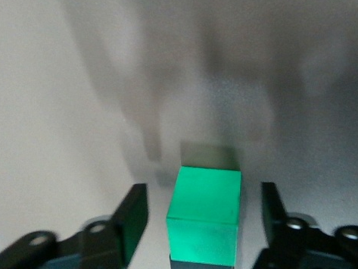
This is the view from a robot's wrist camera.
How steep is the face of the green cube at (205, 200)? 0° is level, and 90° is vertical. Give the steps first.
Normal (right, down, forward): x=-0.06, y=-0.77, z=-0.63
Up: x=-0.24, y=0.62, z=-0.75
Result: 89 degrees.
